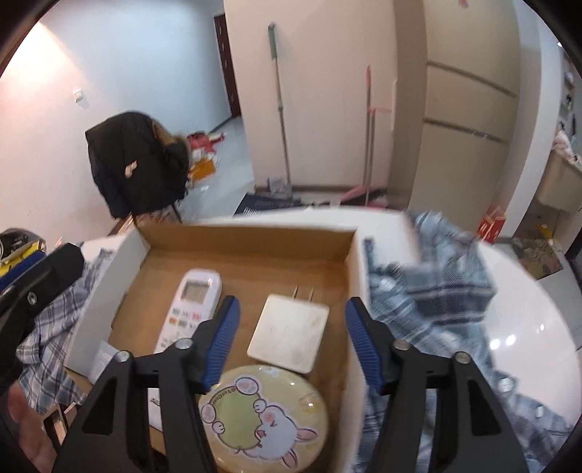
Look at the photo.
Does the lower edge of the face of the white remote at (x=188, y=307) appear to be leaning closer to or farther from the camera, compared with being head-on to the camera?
closer
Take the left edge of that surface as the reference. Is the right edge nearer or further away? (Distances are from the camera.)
nearer
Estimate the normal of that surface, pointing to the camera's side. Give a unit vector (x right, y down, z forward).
x=-0.11, y=-0.68, z=-0.73
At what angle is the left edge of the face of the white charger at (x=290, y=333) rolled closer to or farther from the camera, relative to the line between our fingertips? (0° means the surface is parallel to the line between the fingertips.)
farther by 9 degrees
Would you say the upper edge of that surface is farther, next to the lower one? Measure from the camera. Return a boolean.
true
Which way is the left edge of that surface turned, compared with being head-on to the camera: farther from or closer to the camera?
farther
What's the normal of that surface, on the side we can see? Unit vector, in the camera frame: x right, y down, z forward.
x=-0.16, y=-0.65, z=-0.74
